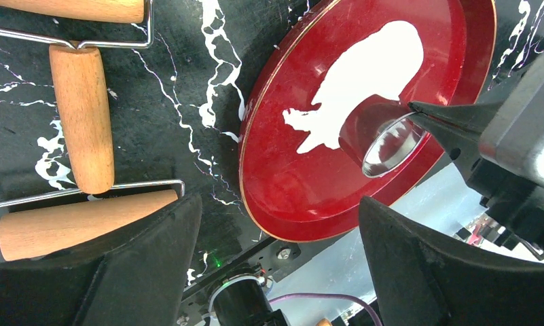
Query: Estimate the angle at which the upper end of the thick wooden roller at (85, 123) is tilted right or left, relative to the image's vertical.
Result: 9° left
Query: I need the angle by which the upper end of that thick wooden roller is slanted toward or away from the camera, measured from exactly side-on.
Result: 29° toward the camera
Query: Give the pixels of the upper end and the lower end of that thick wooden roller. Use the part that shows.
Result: (73, 46) and (97, 193)
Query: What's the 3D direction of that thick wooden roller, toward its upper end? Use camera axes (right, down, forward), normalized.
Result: x=0.20, y=-0.82, z=-0.54
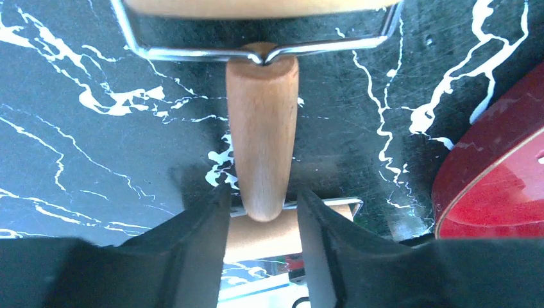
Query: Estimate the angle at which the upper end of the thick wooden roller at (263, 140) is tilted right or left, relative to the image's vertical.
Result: 1° left
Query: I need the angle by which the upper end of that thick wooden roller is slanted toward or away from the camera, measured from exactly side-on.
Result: 53° toward the camera
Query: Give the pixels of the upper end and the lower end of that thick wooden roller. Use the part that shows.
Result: (262, 56) and (264, 221)
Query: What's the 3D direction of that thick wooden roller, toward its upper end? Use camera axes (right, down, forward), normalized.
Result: x=0.02, y=-0.63, z=-0.77
